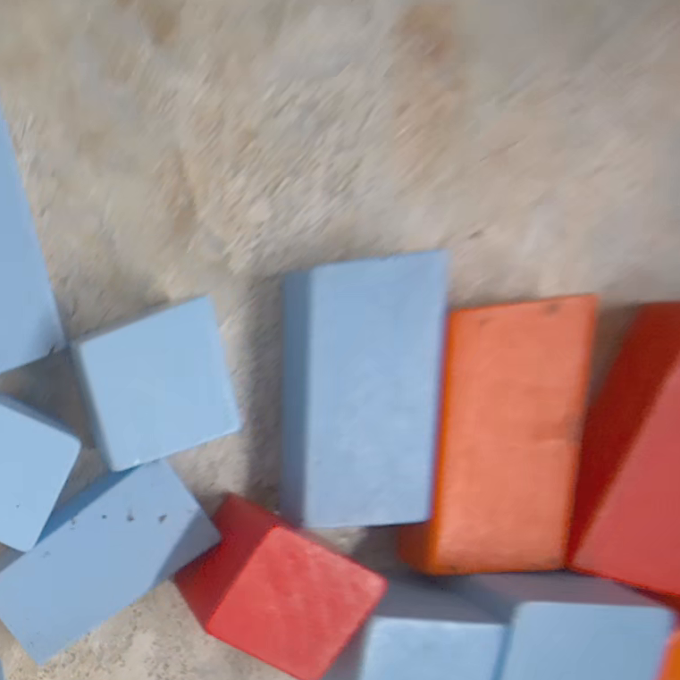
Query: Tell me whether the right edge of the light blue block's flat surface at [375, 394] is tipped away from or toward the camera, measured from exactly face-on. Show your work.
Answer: Normal (right, down, forward): (0.45, 0.08, -0.89)
Result: Away from the camera
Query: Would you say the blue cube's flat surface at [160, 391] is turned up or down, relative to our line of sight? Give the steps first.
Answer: Normal (right, down, forward): (0.47, 0.09, -0.88)
Result: Down
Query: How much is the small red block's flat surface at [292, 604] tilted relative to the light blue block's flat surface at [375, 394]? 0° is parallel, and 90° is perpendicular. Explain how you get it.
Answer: Normal (right, down, forward): (0.46, 0.06, -0.89)
Other normal: (0.45, 0.08, -0.89)
Result: 1°
